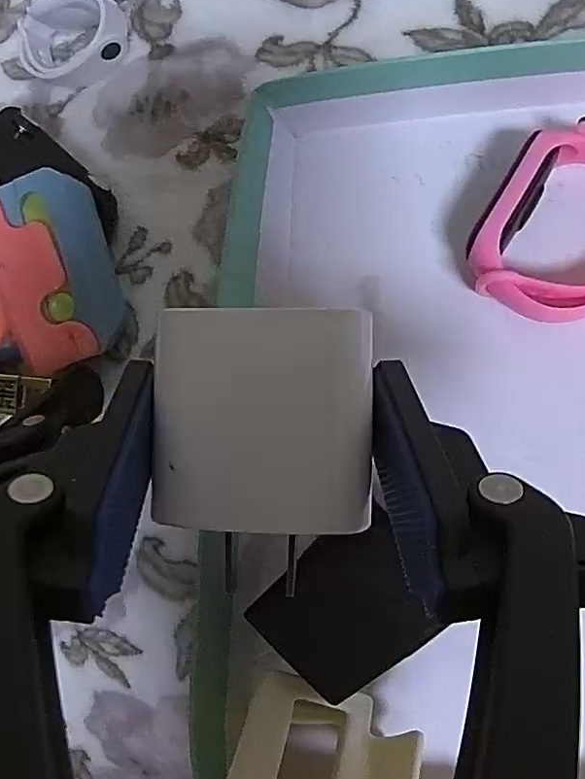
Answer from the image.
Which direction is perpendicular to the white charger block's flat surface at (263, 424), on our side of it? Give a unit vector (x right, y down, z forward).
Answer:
(-0.05, 0.05, -1.00)
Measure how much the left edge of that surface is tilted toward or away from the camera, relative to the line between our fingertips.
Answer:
Away by 6 degrees
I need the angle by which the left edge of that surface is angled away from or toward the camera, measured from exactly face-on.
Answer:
Away by 5 degrees
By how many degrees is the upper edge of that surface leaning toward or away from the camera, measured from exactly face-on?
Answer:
Toward by 6 degrees
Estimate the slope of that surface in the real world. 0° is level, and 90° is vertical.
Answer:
19 degrees
